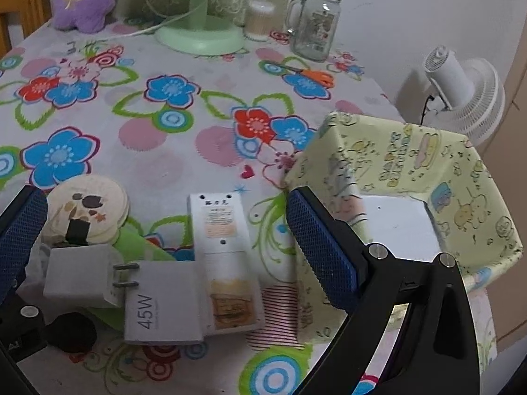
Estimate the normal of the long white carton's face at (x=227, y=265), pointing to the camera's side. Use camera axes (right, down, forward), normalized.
(0.26, -0.60, -0.76)

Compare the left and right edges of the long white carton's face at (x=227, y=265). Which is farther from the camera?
right

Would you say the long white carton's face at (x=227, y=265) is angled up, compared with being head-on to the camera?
yes

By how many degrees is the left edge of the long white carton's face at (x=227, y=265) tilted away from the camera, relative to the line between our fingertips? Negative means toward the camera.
-1

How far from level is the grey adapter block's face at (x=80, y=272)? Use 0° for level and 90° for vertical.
19 deg

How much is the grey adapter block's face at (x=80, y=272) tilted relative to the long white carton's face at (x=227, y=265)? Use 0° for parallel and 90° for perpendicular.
19 deg

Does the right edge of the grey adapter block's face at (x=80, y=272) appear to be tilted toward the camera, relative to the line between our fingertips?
yes

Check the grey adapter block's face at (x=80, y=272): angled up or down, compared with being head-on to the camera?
up

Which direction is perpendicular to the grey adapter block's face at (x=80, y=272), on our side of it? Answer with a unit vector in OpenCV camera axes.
(-0.01, -0.46, -0.89)

